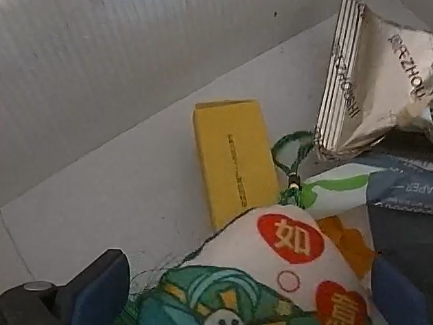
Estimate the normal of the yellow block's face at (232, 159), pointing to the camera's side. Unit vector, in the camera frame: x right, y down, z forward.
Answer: x=-0.05, y=-0.46, z=-0.89
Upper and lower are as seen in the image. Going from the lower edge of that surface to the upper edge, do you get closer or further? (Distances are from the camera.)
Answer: Further.
